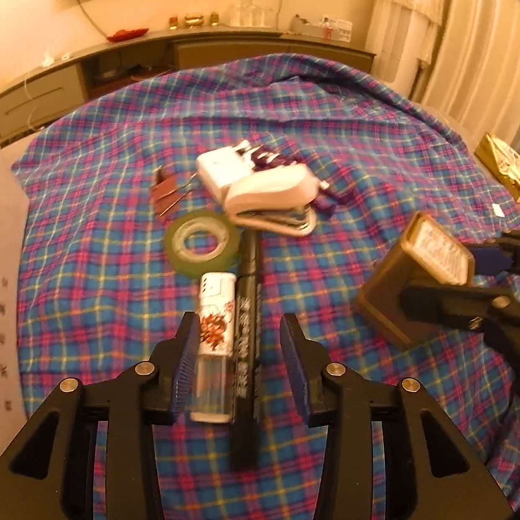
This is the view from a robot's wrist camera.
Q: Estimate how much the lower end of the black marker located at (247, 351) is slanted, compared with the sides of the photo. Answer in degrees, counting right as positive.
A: -1
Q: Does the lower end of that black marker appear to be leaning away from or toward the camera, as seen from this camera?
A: Toward
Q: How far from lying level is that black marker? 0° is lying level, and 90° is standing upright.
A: 1 degree
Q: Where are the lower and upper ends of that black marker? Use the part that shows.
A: (244, 470) and (249, 229)
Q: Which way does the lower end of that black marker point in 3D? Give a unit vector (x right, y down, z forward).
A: x=0.01, y=0.85, z=-0.52
